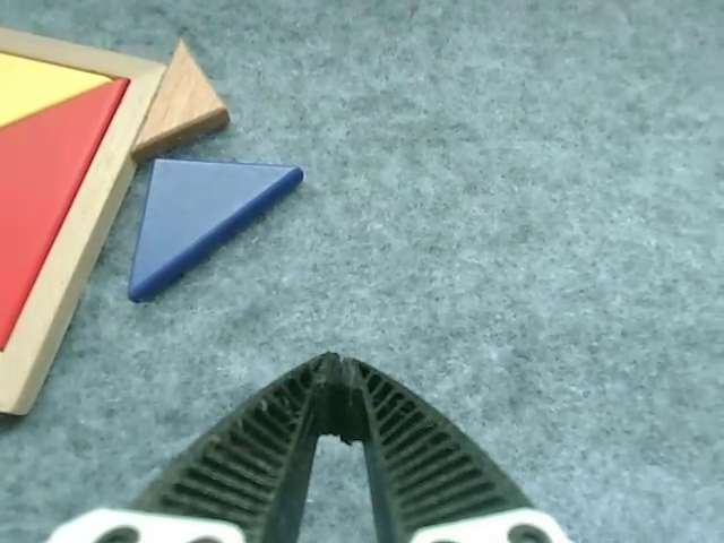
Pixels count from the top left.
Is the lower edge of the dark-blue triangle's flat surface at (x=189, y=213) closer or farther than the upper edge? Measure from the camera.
closer

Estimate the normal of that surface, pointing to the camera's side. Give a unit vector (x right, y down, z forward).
[0.03, -0.32, -0.95]

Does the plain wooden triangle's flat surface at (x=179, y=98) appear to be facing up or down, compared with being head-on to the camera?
up

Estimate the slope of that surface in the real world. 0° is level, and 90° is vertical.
1 deg

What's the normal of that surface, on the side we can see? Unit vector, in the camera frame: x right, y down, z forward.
[0.03, -0.33, -0.94]

